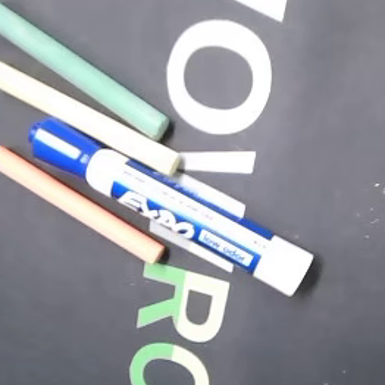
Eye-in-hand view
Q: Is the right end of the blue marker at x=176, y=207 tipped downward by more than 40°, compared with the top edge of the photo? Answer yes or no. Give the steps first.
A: Ends: right x=304, y=277; left x=32, y=128
Result: no
